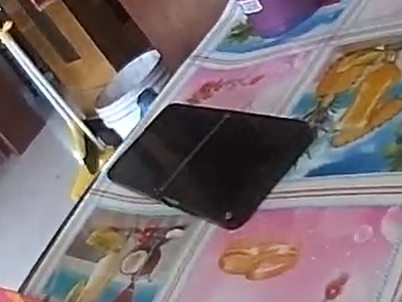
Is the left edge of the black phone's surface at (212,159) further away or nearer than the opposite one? Further away.
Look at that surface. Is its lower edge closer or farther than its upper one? Closer.
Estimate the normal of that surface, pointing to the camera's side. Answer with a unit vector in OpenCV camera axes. (-0.57, -0.68, -0.47)
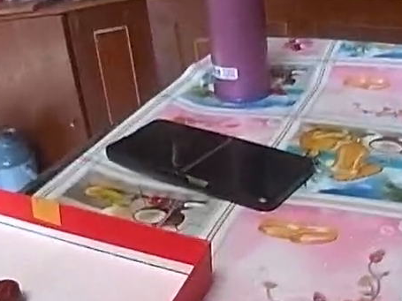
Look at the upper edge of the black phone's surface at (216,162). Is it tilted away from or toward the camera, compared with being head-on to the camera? Away.
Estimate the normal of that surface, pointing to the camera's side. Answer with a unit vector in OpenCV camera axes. (-0.07, -0.88, -0.47)
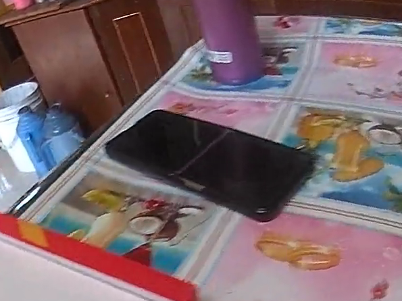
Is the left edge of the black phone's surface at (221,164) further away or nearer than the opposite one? Further away.
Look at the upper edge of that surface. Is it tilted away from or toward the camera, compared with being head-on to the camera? Away.
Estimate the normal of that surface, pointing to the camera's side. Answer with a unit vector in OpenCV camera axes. (-0.14, -0.81, -0.57)
